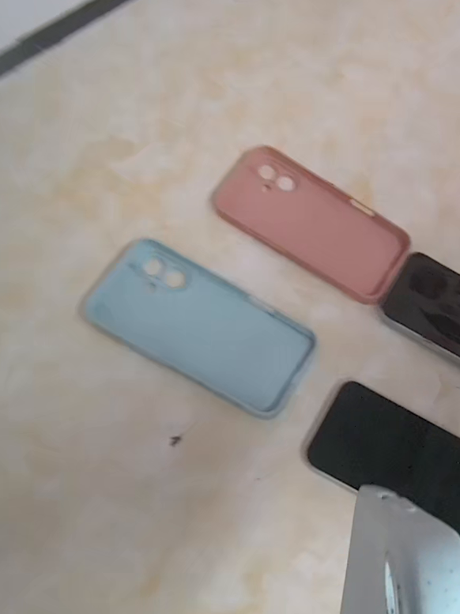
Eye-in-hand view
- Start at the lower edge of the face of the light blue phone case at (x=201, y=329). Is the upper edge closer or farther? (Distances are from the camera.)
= farther
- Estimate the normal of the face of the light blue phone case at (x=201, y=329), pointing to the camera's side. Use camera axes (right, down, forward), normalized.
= x=-0.06, y=-0.52, z=-0.85
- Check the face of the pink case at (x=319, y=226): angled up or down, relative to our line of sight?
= up
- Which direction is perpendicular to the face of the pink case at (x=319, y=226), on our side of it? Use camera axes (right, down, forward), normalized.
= x=-0.07, y=-0.52, z=-0.85
